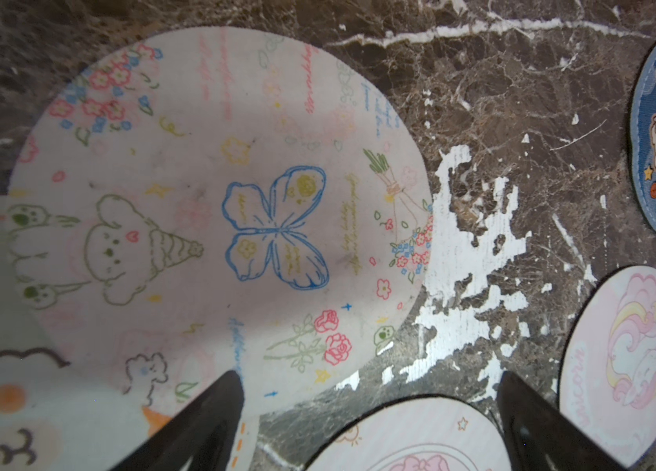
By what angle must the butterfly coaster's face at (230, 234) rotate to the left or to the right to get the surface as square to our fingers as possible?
Turn it left by 22°

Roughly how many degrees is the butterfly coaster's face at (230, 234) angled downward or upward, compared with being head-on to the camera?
Down by 3°

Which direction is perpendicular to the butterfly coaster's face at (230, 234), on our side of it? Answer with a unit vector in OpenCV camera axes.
[0.19, 0.06, -0.98]

